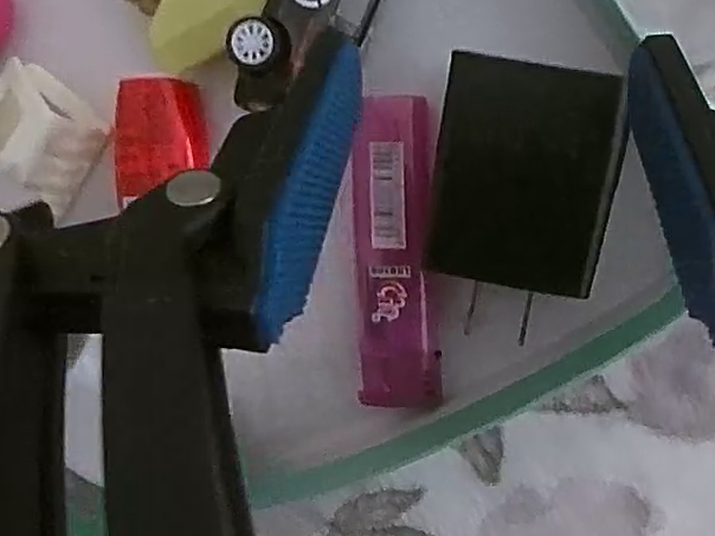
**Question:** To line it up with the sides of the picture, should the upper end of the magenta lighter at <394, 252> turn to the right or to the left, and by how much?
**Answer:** Turn it 1 deg right

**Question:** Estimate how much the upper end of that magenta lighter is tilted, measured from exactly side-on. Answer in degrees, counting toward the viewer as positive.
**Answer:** 5

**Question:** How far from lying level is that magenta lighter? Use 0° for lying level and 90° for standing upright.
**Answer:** 1 deg

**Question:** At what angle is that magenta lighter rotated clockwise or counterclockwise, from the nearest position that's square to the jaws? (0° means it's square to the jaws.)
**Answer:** 3 deg CCW

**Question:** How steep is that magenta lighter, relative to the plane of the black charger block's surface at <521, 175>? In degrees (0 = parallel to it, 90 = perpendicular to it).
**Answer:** 5 deg

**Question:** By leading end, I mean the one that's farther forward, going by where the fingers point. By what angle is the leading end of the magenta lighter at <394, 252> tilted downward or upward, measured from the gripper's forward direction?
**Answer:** 49 deg up

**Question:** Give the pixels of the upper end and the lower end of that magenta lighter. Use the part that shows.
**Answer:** <392, 95> and <400, 406>

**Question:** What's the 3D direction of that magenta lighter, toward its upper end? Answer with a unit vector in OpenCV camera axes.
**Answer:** [0.00, -0.99, -0.11]

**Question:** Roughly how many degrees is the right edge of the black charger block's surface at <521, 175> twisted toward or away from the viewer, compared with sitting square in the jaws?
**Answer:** 9 deg toward

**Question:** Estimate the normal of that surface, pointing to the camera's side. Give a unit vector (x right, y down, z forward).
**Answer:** [-0.32, 0.19, -0.93]

